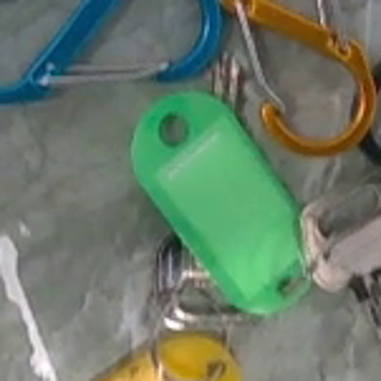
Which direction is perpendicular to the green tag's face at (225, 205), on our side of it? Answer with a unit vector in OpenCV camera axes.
x=0.30, y=0.13, z=-0.95

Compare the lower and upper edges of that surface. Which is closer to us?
the upper edge

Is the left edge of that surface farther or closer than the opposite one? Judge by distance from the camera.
closer

